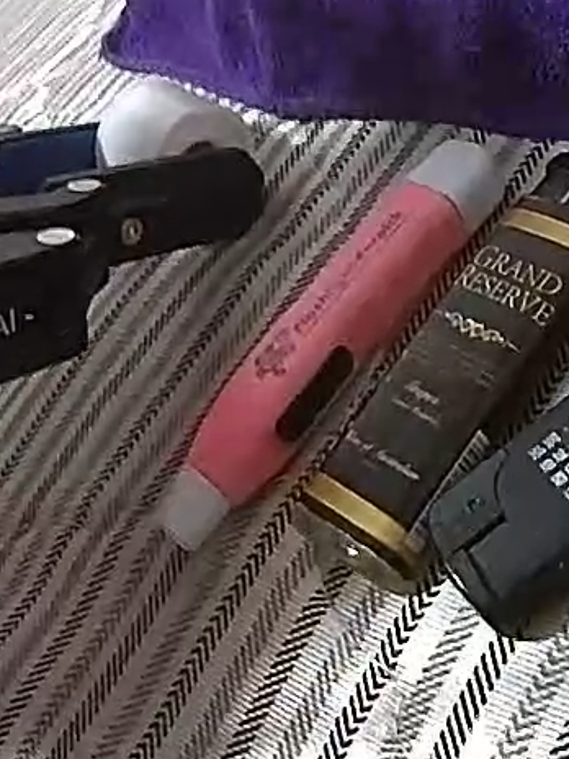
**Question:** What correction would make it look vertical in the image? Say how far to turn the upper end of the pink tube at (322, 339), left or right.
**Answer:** Turn it 40° left.

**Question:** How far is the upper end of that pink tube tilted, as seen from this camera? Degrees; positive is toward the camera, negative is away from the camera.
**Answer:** -11

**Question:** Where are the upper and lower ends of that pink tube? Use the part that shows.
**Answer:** (490, 153) and (170, 537)

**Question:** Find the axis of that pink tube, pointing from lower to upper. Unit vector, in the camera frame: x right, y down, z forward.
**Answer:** [0.66, -0.74, 0.12]

